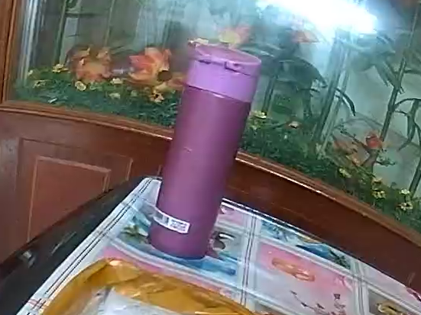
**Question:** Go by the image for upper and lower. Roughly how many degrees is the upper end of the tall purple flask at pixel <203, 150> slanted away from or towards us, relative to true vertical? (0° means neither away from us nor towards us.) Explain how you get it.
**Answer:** Ends: upper <233, 48>; lower <171, 255>
Axis, lower to upper (right, down, forward): (0.30, -0.94, -0.16)
Up: (0.29, -0.94, -0.18)
Result: 1 degree away from us

